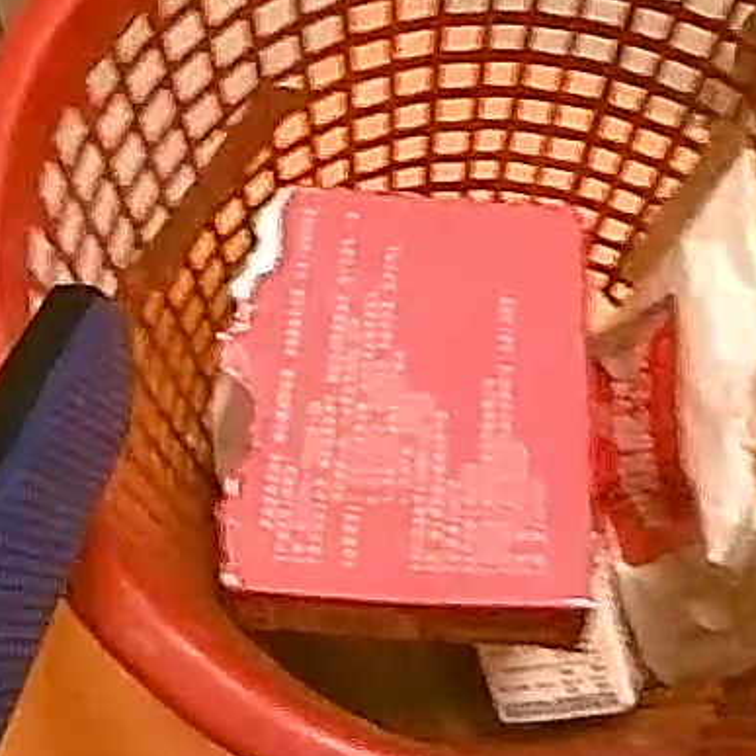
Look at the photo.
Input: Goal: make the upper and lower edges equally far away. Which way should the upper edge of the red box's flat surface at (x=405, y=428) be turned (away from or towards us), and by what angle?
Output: turn it 28° towards us
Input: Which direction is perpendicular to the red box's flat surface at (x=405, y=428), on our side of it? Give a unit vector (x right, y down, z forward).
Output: (-0.01, -0.51, -0.86)
